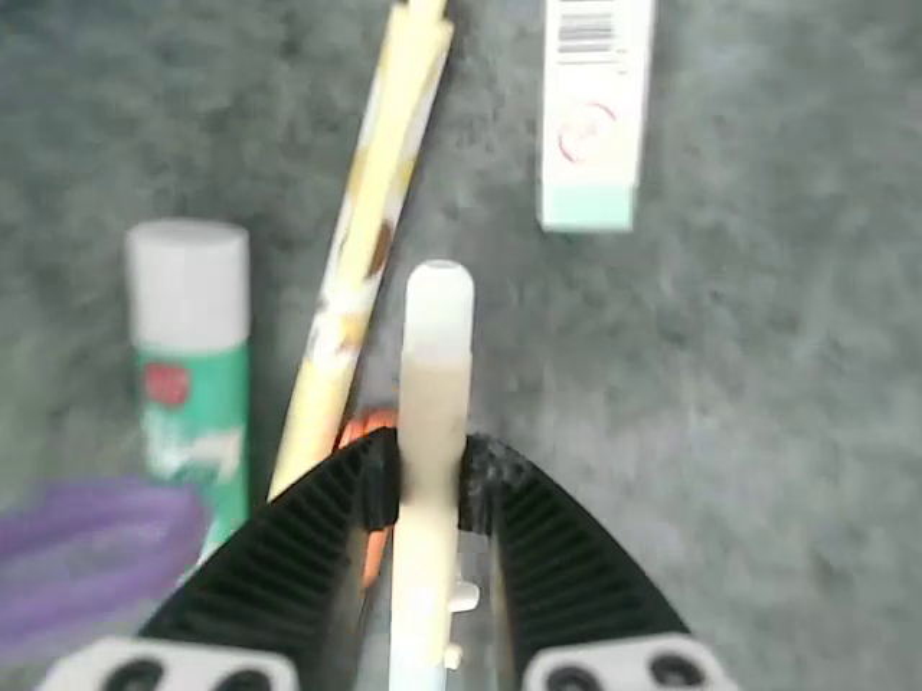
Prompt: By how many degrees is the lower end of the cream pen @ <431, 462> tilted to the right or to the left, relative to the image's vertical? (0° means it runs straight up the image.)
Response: Left by 2°

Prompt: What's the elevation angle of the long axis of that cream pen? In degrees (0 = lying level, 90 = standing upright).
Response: 8°

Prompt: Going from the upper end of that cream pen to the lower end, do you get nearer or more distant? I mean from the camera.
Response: More distant

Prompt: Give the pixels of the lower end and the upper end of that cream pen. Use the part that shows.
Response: <422, 690> and <438, 260>

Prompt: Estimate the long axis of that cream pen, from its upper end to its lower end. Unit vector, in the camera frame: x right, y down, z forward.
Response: [-0.05, 0.97, 0.23]

